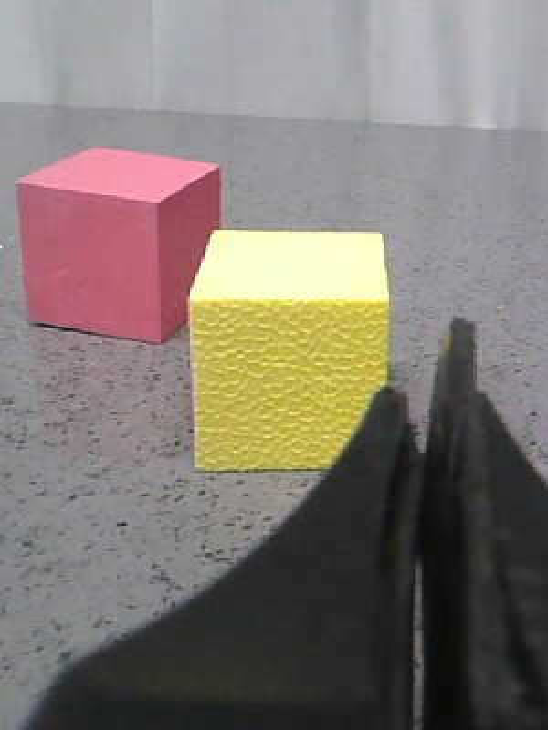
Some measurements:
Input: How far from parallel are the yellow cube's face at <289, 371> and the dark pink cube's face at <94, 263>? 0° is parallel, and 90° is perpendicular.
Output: 17°
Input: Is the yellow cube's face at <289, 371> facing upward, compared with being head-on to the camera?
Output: no
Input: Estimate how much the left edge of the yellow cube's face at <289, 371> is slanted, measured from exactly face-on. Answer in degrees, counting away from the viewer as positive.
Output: 3
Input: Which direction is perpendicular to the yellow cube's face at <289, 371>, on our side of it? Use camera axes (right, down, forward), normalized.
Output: [-0.06, 0.46, -0.89]
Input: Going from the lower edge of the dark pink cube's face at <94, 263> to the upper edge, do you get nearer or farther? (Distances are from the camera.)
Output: nearer
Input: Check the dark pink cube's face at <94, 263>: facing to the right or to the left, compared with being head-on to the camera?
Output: to the left
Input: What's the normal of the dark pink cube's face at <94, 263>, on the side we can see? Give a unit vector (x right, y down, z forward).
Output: [-0.35, 0.44, -0.83]
